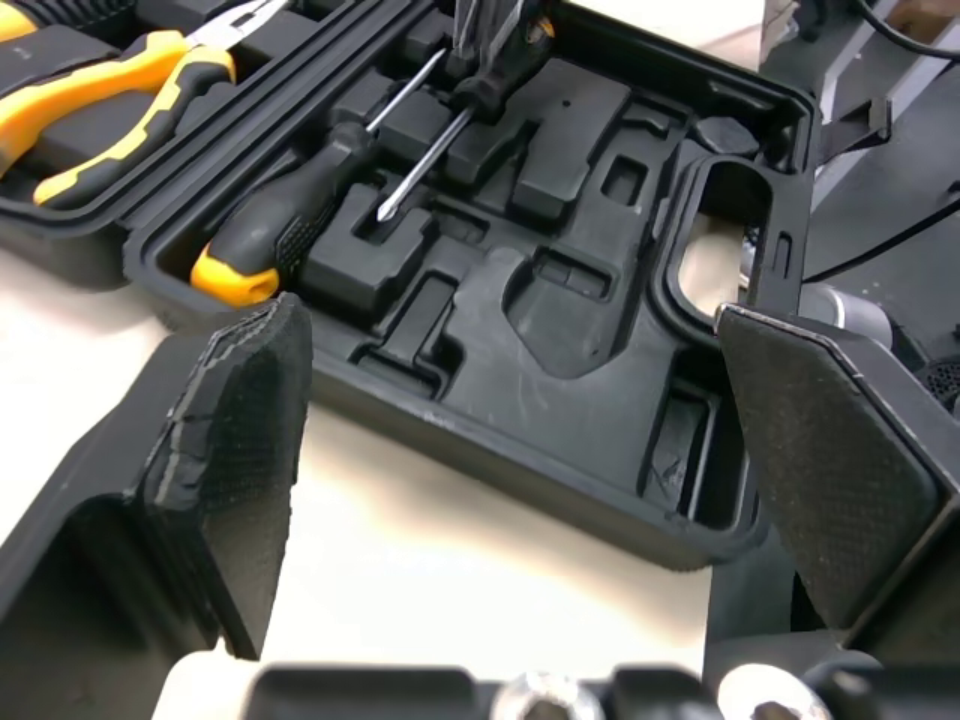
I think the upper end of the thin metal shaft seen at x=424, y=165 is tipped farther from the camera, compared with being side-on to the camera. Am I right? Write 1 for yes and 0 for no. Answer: 1
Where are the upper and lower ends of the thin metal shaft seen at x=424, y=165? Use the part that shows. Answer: x=472, y=109 and x=377, y=220
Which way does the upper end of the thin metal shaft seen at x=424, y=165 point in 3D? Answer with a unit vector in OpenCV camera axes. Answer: x=0.42, y=-0.74, z=0.53
